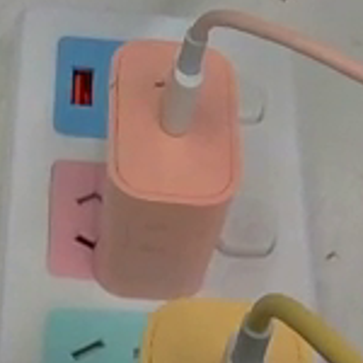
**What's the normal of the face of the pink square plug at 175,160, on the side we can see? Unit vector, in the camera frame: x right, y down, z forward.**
x=0.13, y=-0.56, z=-0.82

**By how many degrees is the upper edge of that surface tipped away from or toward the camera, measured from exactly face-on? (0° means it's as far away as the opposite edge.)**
36 degrees away

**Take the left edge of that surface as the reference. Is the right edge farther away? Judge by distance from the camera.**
yes

